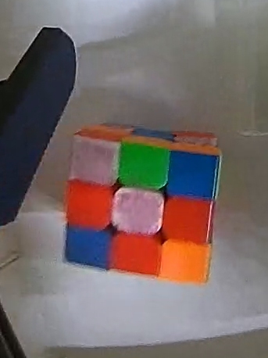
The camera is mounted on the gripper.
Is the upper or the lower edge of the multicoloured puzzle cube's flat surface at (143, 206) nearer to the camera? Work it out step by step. Normal (right, down, forward): x=-0.16, y=0.21, z=-0.96
Result: upper
